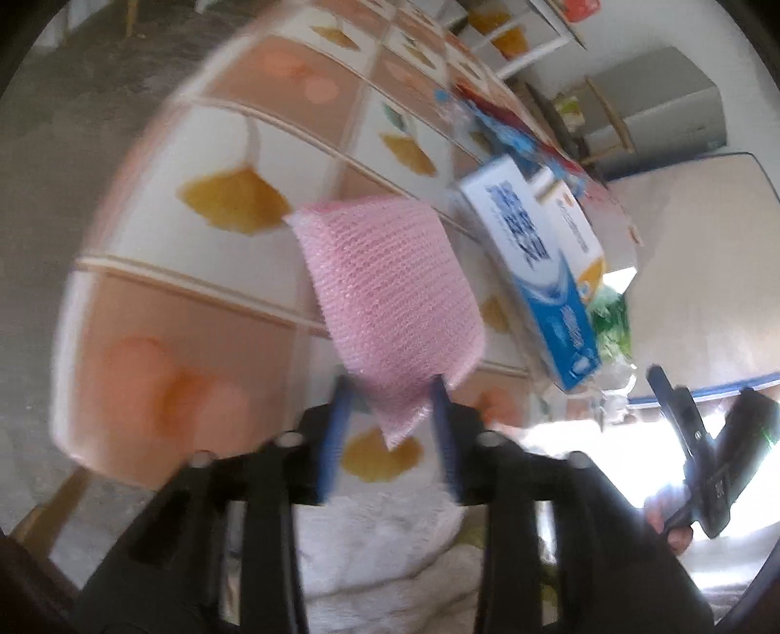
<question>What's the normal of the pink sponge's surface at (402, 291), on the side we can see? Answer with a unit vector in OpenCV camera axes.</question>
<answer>(0.58, -0.19, -0.79)</answer>
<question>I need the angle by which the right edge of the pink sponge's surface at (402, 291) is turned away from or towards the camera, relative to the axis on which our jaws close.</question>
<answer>35 degrees away</answer>
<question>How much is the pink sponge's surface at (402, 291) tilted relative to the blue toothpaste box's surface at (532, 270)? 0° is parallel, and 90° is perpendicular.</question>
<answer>45 degrees</answer>
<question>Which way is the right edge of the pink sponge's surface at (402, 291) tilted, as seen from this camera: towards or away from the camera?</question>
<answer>away</answer>
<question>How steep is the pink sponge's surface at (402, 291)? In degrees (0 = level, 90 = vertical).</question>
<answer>1 degree</answer>
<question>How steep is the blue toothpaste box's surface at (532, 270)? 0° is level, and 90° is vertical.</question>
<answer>45 degrees</answer>
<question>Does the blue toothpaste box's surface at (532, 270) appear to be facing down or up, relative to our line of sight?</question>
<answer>down</answer>
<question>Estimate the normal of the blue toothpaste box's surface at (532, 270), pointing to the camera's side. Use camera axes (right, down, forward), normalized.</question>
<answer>(0.01, 0.28, -0.96)</answer>
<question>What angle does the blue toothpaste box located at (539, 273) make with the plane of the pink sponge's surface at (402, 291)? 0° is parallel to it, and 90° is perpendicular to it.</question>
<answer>2 degrees</answer>
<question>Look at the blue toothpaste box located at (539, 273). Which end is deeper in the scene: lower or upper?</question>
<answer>lower</answer>
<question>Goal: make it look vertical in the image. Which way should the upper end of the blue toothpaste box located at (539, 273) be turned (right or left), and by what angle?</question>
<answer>turn it 23 degrees right</answer>
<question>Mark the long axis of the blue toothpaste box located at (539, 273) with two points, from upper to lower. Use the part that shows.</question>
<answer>(484, 165) and (578, 386)</answer>
